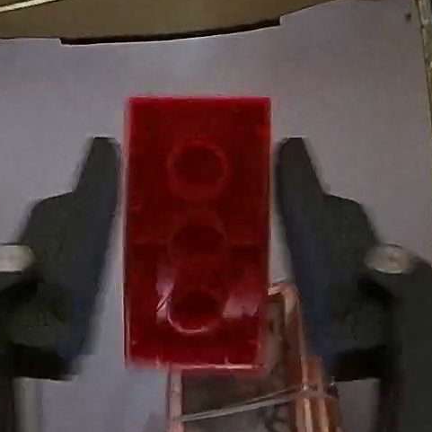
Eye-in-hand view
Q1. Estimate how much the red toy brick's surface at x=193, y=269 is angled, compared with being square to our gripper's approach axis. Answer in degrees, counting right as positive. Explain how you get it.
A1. Normal (right, down, forward): (-0.01, 0.20, -0.98)
Fingers: (-0.04, -0.59, 0.81)
Result: -3

